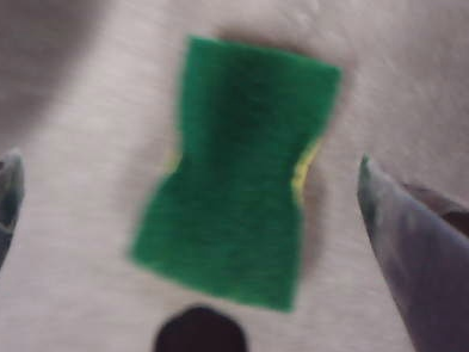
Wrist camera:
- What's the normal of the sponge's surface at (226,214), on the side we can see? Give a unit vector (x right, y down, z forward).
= [0.02, -0.09, -1.00]
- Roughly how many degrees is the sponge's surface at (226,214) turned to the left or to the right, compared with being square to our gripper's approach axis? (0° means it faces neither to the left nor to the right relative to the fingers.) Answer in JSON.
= {"direction": "left", "degrees": 5}
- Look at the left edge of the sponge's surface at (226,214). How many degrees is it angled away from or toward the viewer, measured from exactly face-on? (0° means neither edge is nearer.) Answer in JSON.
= {"direction": "none", "degrees": 0}
